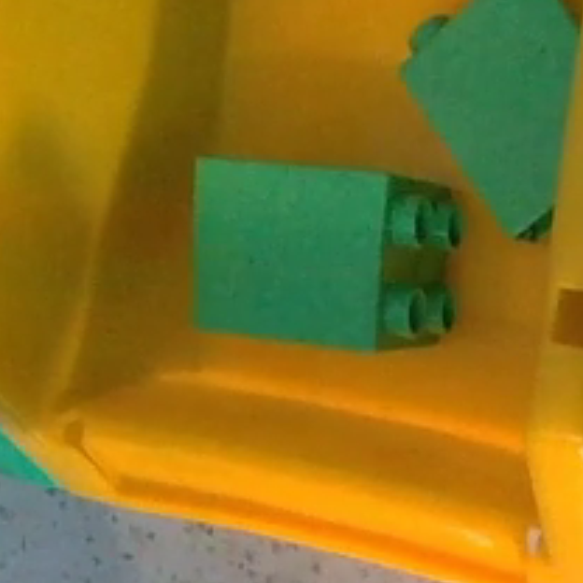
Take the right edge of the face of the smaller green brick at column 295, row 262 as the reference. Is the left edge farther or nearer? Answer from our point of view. Farther
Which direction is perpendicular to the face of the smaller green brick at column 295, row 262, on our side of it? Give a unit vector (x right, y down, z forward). x=-0.49, y=0.01, z=-0.87
